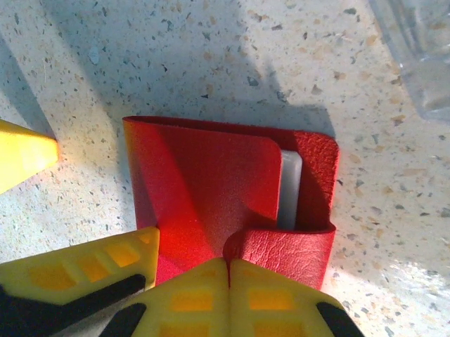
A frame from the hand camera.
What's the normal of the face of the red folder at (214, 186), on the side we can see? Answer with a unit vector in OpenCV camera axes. x=-0.50, y=0.28, z=-0.82
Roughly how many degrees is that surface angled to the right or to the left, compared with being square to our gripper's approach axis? Left by 29 degrees
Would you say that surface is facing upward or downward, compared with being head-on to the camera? Down
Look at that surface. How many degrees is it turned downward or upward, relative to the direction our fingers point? Up by 7 degrees
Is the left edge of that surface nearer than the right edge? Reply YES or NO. NO
